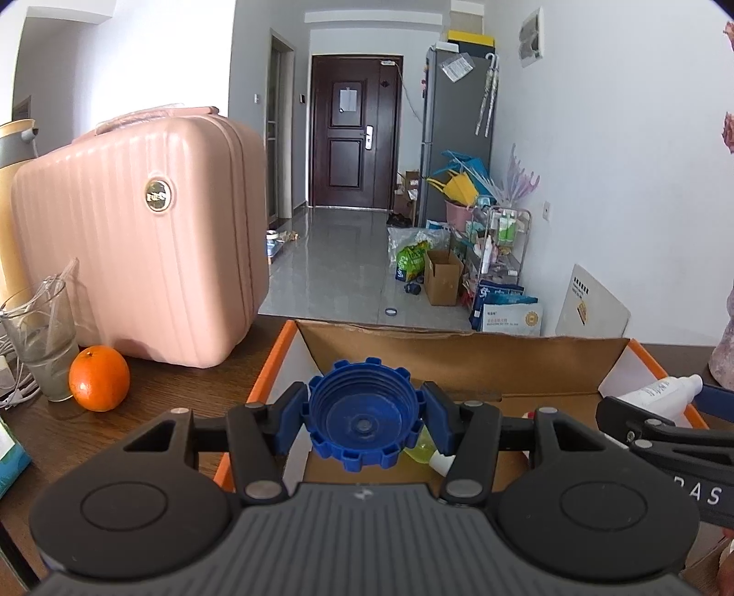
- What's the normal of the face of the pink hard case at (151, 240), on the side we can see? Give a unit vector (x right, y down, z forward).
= x=-0.02, y=0.47, z=-0.88
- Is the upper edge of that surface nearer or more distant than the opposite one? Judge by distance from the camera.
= Nearer.
